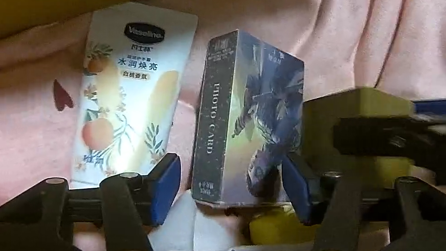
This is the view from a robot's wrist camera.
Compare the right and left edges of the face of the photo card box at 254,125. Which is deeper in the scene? Right
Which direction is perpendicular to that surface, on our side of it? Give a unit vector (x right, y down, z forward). x=0.59, y=-0.07, z=-0.81
